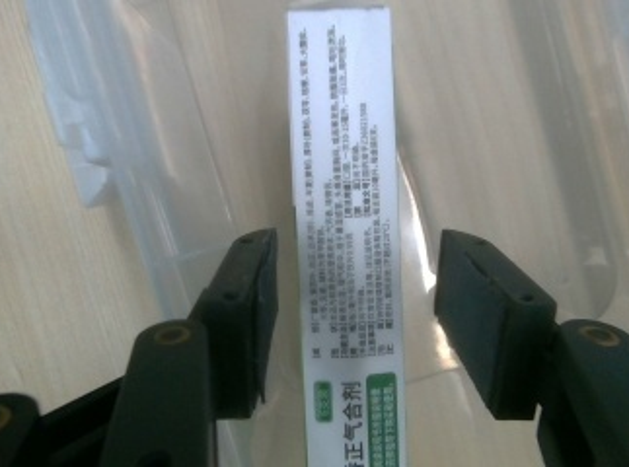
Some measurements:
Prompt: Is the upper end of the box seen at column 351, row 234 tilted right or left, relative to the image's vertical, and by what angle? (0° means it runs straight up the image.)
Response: 3° left

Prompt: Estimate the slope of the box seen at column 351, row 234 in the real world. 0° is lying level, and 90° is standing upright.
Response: 0°

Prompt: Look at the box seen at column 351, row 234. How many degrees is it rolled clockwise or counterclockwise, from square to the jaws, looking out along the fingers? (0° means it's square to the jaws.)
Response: 4° counterclockwise

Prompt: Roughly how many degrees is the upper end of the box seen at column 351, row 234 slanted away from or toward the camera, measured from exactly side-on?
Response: 6° toward

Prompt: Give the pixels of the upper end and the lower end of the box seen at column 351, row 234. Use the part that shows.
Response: column 337, row 4 and column 364, row 466

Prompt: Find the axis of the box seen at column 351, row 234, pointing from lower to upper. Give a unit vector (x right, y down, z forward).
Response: x=-0.07, y=-0.99, z=-0.08

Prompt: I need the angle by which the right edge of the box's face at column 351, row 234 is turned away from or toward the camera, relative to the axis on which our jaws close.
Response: 0°

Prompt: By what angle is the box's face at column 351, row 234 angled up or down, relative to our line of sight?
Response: 5° down

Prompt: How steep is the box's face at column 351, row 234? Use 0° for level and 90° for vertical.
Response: 1°

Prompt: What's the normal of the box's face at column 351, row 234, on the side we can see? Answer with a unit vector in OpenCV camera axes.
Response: x=0.00, y=0.08, z=-1.00

